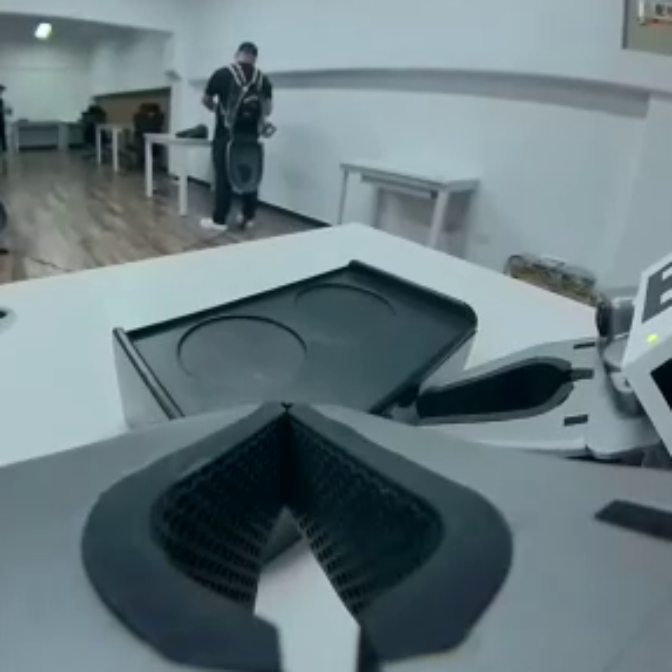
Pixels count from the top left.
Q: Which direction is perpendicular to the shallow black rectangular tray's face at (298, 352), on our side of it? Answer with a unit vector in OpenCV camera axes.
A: x=0.16, y=-0.83, z=-0.54
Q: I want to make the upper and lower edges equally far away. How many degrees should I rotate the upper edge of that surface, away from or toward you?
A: Turn it 54° toward me.
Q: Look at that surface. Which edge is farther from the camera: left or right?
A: Right.
